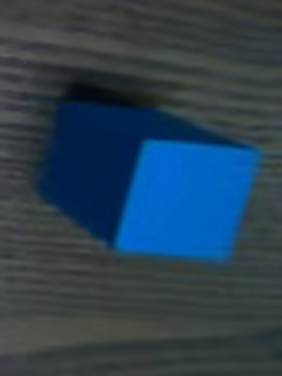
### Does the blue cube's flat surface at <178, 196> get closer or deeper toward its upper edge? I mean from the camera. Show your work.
Normal (right, down, forward): (0.60, 0.37, -0.71)
Result: Closer.

